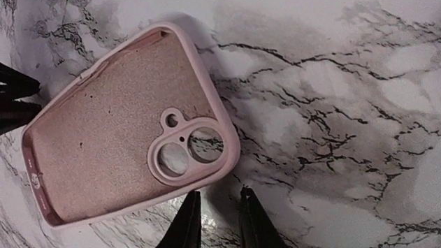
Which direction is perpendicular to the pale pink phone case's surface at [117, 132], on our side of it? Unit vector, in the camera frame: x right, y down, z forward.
[-0.26, 0.08, -0.96]
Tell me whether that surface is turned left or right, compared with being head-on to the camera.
Left.
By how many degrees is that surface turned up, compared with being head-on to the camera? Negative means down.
-7
